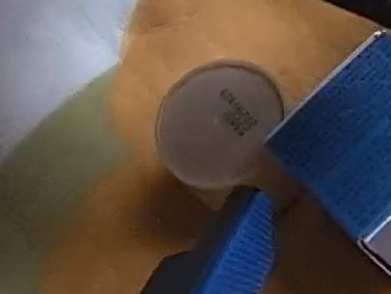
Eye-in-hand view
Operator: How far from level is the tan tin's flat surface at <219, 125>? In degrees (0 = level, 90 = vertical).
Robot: 7°
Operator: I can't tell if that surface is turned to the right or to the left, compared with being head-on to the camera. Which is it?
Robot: To the left
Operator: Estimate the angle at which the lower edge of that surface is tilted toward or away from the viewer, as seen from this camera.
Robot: Toward the viewer by 26°
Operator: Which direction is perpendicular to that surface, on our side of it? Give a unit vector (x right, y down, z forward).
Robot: x=-0.37, y=-0.39, z=-0.85
